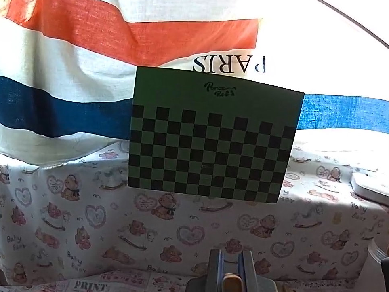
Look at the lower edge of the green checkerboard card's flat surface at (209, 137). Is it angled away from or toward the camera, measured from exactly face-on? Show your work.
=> Normal (right, down, forward): [-0.03, 0.27, -0.96]
Result: Away.
